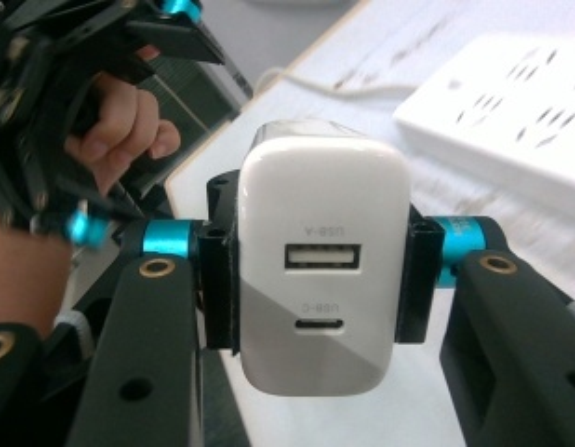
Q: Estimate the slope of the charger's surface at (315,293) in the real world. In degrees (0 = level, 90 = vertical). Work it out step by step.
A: Normal (right, down, forward): [0.03, 0.30, -0.95]
Up: [-0.56, -0.62, -0.55]
Result: 71°
